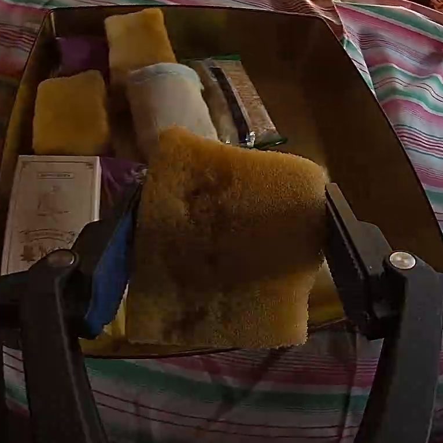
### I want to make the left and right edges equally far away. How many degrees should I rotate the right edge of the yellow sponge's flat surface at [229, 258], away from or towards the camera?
turn it towards the camera by 8°

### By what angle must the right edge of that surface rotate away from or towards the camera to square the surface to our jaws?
turn it towards the camera by 7°

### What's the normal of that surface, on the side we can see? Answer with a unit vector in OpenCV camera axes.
x=0.11, y=0.01, z=-0.99

